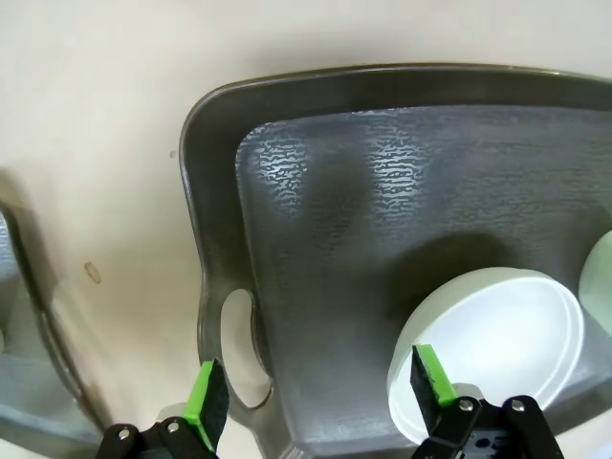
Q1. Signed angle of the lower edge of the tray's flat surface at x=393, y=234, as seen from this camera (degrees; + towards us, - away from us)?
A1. -19

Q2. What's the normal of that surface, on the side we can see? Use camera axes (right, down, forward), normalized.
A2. (-0.02, 0.31, -0.95)

